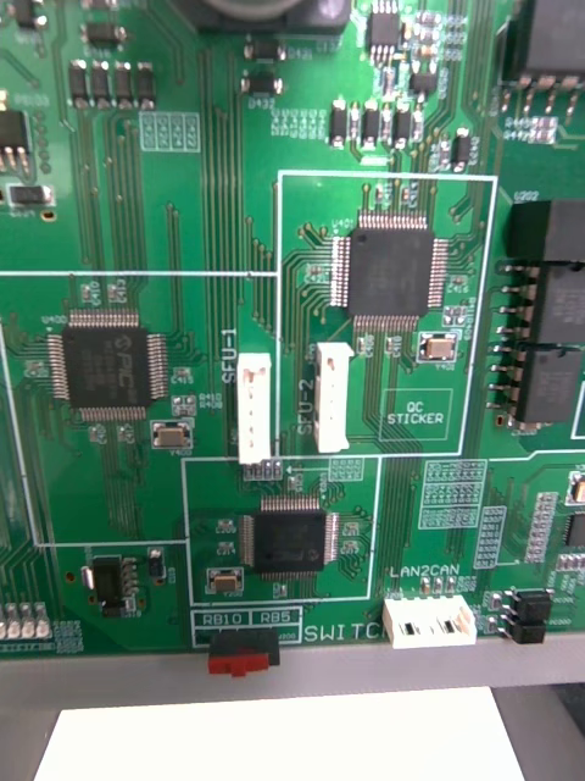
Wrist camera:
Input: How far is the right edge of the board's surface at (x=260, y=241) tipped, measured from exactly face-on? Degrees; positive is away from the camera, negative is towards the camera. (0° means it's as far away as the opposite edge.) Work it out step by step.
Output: Normal (right, down, forward): [0.08, 0.31, -0.95]
Result: 1
